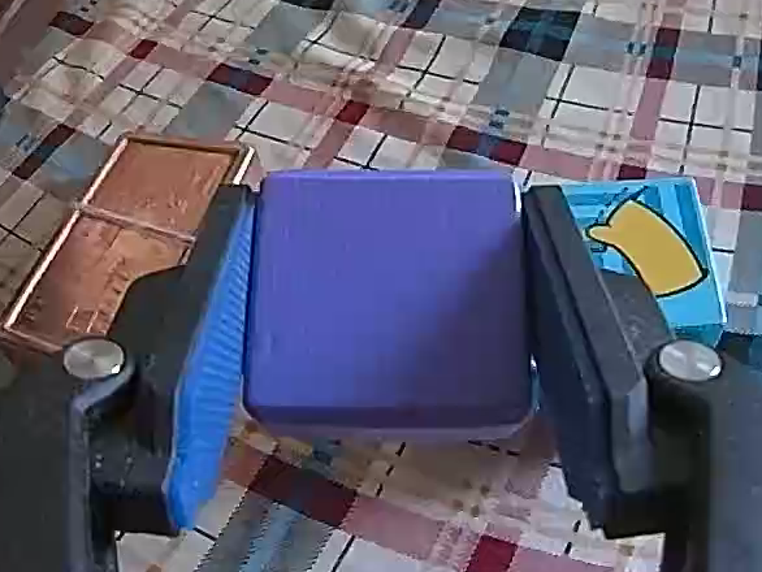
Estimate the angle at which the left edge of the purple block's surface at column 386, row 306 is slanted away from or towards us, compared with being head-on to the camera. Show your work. Normal (right, down, forward): (-0.05, -0.31, -0.95)
Result: Away from us by 3 deg.
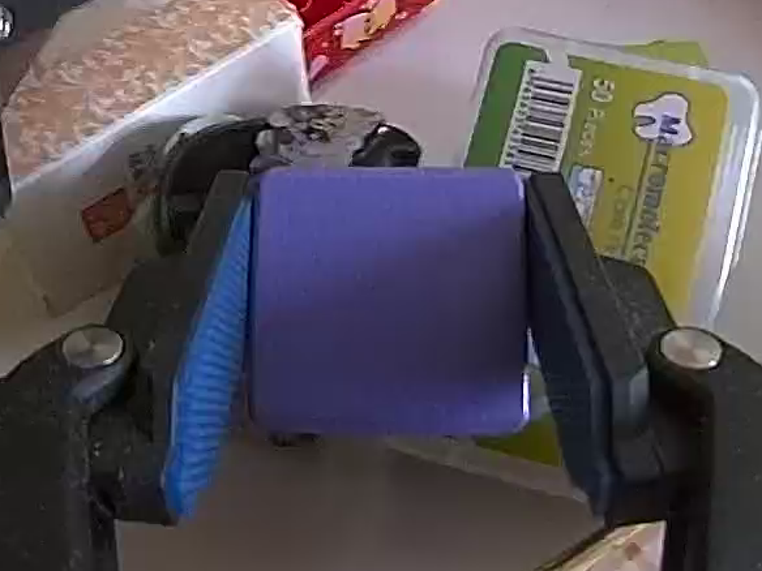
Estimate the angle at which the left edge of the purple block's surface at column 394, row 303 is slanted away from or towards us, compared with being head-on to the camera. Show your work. Normal (right, down, forward): (-0.05, -0.14, -0.99)
Result: Away from us by 2 deg.
